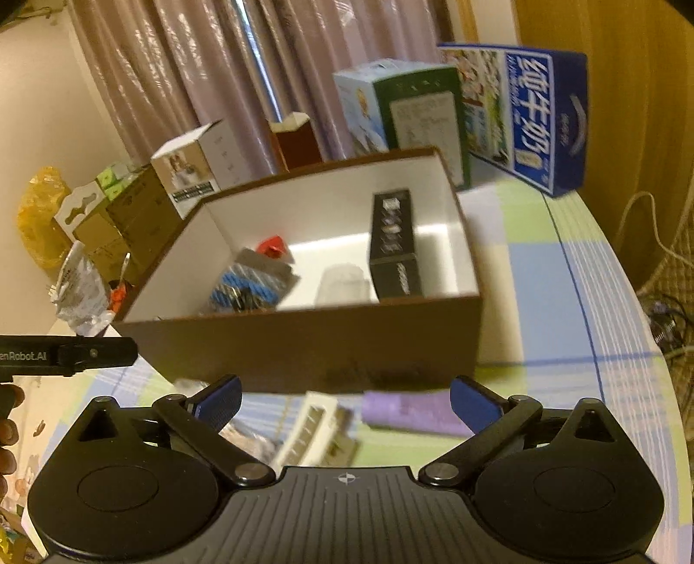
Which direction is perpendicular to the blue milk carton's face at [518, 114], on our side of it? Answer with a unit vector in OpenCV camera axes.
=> [-0.91, 0.41, -0.09]
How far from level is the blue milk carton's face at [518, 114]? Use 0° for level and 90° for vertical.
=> 90°.
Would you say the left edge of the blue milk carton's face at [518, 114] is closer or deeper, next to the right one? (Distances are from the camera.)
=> Deeper.
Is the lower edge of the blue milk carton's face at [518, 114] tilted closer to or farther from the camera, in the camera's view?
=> Farther from the camera.
